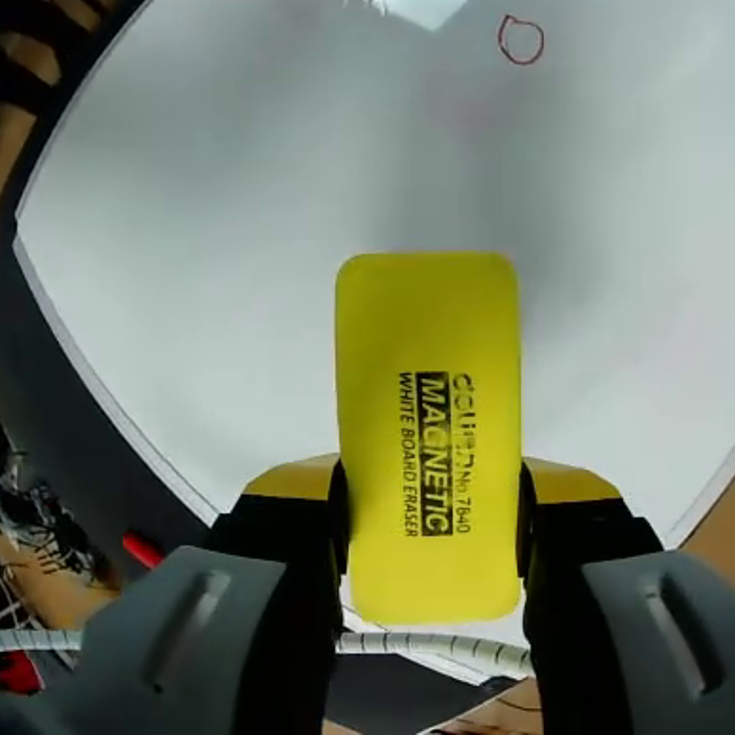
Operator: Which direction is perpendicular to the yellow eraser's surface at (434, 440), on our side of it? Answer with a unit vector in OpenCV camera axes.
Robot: x=-0.13, y=-0.01, z=-0.99
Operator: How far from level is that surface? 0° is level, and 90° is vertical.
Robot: 11°.
